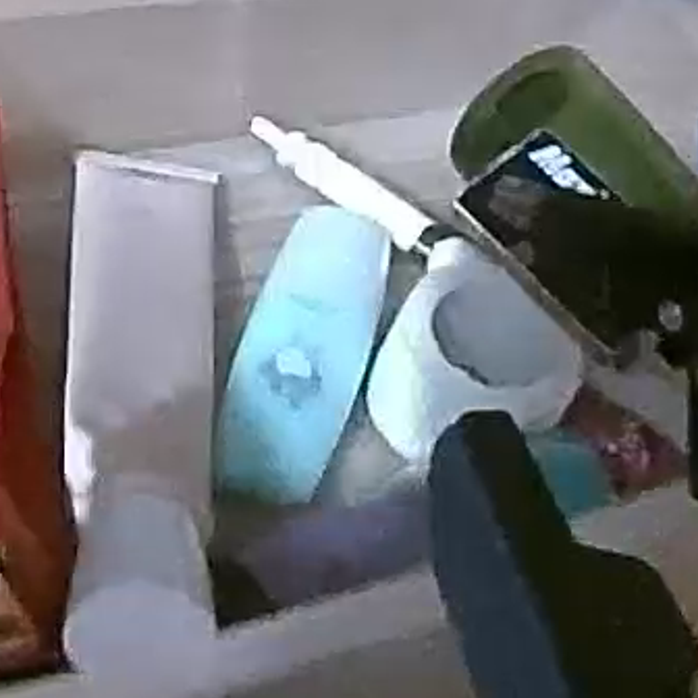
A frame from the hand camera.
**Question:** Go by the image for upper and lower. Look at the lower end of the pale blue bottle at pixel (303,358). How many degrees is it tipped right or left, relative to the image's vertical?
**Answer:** left by 17°

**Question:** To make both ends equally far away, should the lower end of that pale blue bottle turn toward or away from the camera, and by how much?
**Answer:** turn it away from the camera by 39°

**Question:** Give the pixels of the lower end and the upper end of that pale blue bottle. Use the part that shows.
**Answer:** (256,504) and (347,211)

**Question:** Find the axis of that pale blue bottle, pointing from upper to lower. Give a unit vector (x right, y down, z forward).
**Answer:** [-0.20, 0.75, -0.63]

